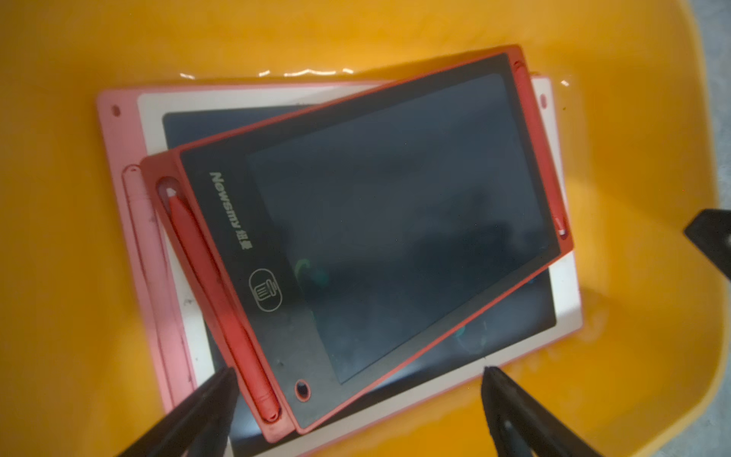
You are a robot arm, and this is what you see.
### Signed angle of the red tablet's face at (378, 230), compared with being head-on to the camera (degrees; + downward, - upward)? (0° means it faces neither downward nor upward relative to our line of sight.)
0

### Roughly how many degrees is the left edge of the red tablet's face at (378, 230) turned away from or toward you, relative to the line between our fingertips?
Toward by 18°.

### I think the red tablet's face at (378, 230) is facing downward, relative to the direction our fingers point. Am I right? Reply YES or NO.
NO

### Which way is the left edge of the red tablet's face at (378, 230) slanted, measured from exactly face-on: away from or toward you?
Toward.

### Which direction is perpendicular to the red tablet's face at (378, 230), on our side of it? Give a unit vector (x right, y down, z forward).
x=0.32, y=-0.01, z=-0.95

